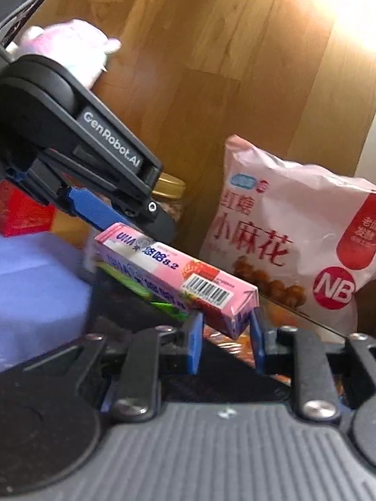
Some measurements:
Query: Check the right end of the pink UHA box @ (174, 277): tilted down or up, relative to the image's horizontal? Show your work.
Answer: Ends: right (250, 319); left (99, 232)
Result: down
